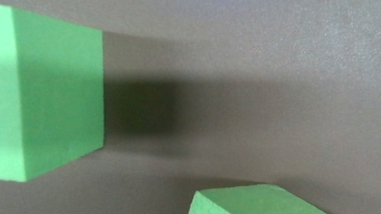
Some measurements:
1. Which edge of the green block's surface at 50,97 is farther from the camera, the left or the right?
right
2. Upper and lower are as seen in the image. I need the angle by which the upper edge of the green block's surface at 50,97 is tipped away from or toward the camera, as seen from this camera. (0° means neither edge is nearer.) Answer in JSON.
{"direction": "toward", "degrees": 8}
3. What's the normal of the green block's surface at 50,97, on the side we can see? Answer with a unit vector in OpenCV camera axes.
x=0.97, y=0.10, z=-0.24
